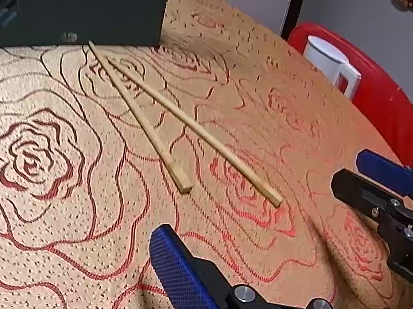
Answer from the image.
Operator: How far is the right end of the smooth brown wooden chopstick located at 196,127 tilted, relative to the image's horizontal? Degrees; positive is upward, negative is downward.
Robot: -40
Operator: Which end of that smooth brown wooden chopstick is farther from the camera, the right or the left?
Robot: Left.
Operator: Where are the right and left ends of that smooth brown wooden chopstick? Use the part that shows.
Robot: 280,204 and 104,58
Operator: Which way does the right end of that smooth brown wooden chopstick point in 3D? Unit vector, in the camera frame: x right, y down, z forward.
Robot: (0.73, 0.62, -0.30)
